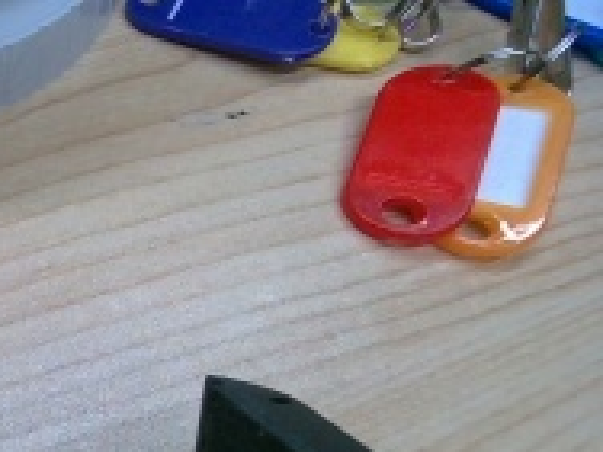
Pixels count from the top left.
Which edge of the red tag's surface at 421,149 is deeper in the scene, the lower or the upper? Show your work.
Normal (right, down, forward): x=0.25, y=-0.61, z=-0.76
Result: Upper
